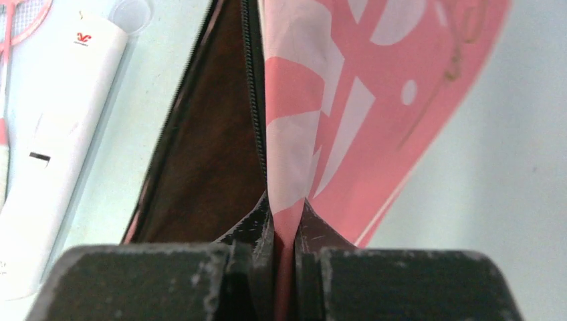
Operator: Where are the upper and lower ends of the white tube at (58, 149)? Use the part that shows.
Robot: (101, 17) and (9, 299)
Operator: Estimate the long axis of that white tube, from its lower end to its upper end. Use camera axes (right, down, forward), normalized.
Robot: [0.21, -0.97, 0.13]
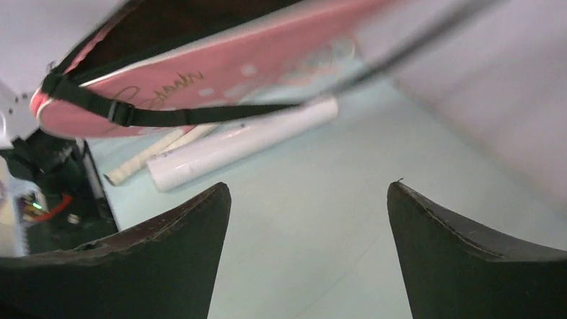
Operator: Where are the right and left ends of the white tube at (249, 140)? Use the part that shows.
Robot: (338, 107) and (151, 176)
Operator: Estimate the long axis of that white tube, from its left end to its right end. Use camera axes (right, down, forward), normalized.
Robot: [0.82, -0.35, 0.45]
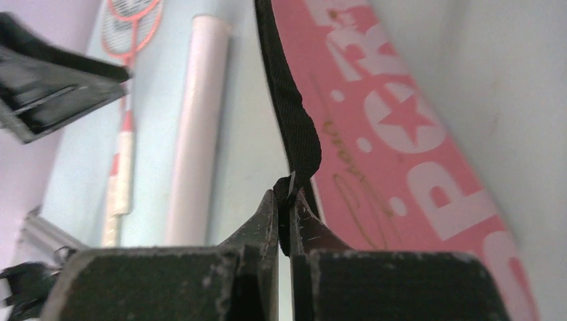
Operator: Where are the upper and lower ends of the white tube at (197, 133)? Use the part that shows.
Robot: (214, 17) and (183, 245)
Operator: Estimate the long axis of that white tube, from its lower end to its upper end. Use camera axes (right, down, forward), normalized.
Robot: [0.08, -0.98, 0.16]
